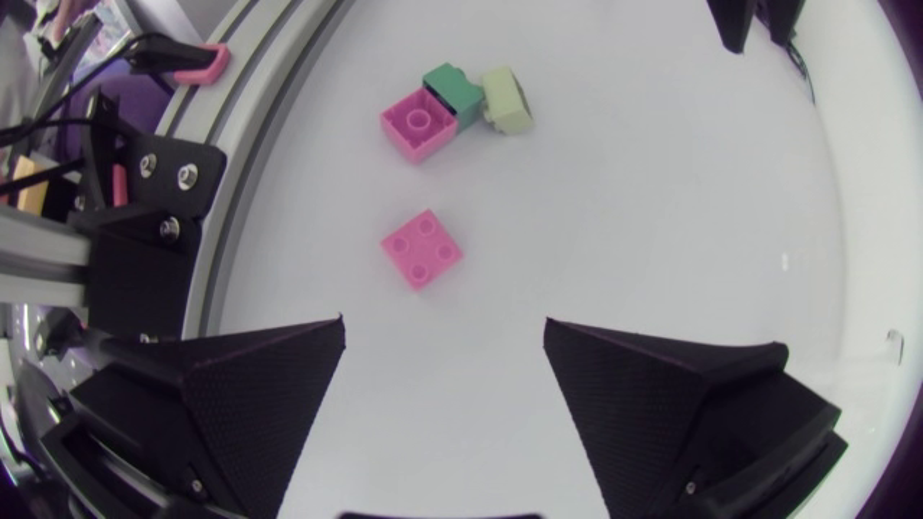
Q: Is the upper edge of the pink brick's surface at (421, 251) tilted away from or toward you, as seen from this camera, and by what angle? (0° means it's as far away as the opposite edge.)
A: away by 7°
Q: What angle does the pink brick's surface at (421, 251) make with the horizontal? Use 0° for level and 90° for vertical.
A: 0°
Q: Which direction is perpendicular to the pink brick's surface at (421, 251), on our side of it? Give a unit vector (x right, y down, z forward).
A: (0.15, -0.10, -0.98)
